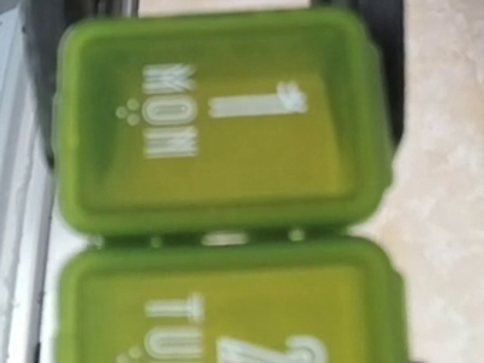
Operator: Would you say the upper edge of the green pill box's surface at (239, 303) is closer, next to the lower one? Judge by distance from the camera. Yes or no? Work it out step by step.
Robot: Normal (right, down, forward): (-0.05, -0.30, -0.95)
Result: no
